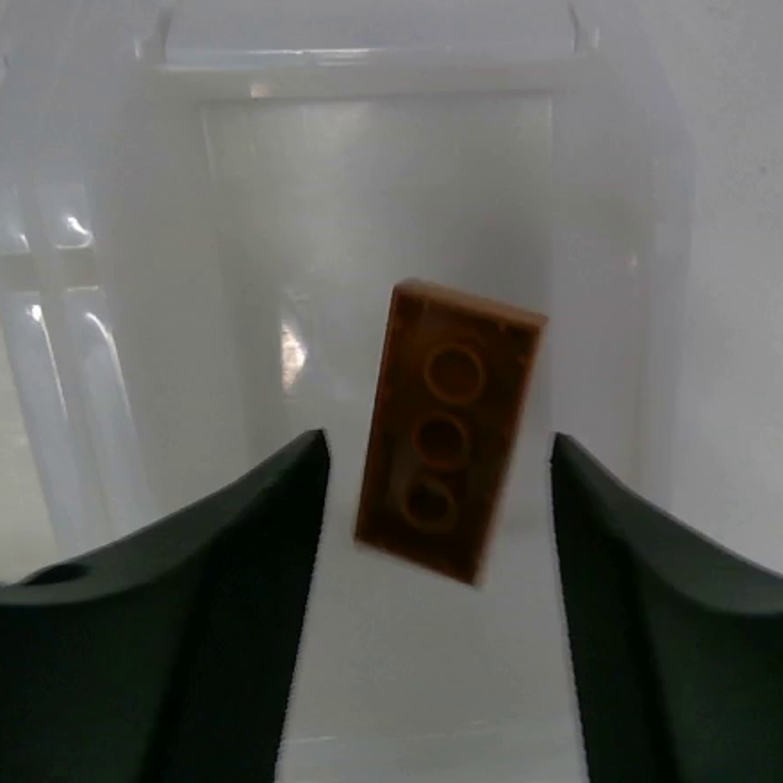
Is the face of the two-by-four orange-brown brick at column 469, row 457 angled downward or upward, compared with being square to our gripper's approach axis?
Upward.
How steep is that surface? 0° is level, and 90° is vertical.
18°.
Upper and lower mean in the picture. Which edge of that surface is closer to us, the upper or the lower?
The upper edge.
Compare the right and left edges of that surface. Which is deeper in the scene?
The left edge.
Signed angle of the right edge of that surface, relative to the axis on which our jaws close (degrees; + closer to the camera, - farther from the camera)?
9
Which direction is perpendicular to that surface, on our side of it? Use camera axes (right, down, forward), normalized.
(-0.26, 0.18, -0.95)
